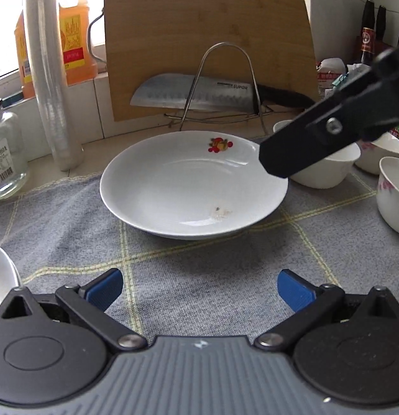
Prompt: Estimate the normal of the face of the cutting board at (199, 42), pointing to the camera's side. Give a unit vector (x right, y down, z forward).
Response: x=0.32, y=0.33, z=-0.89

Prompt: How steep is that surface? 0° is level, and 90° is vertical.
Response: 72°

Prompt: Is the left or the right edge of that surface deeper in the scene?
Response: right

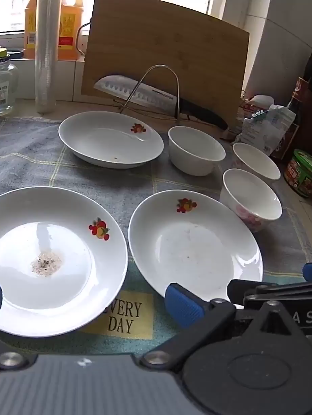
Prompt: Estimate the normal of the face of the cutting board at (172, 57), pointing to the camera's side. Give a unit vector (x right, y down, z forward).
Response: x=0.18, y=0.46, z=-0.87

